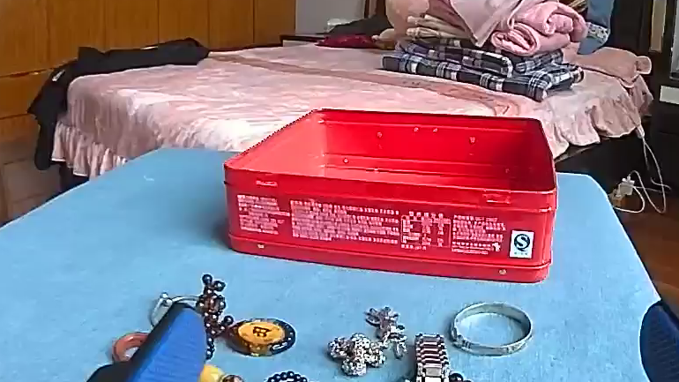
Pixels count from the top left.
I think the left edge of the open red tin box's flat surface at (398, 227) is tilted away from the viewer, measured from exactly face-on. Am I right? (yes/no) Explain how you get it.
Normal (right, down, forward): [-0.29, 0.32, -0.90]
Result: yes
